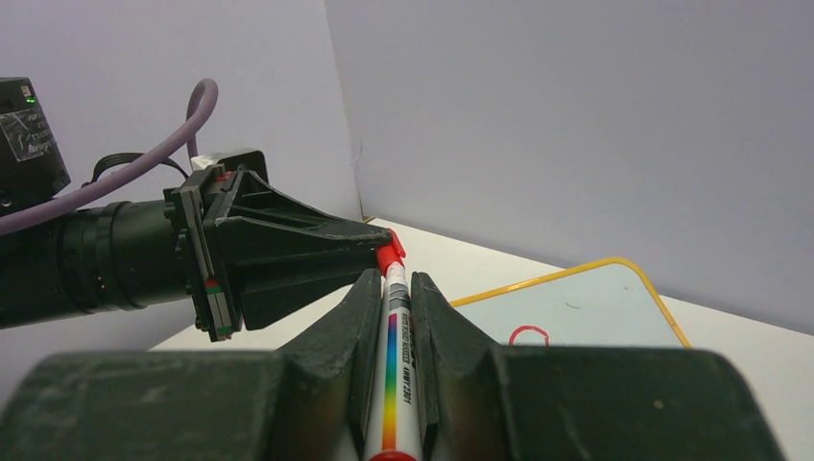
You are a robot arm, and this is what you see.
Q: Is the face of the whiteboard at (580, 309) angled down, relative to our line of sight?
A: No.
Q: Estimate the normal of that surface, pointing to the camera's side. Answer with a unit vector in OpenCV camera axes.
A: (0.03, -0.52, -0.85)
